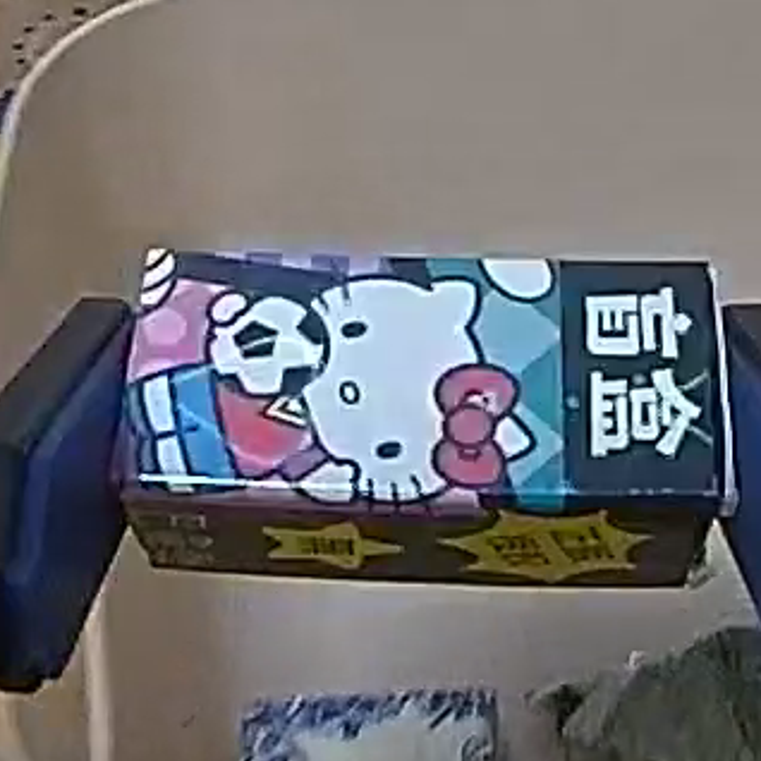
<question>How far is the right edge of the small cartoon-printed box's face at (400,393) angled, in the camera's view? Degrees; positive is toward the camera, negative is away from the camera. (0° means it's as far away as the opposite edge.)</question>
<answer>0</answer>
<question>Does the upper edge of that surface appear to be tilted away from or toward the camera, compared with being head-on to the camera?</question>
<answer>Away</answer>
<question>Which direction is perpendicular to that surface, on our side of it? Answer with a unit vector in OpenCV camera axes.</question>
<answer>[-0.01, -0.45, -0.89]</answer>
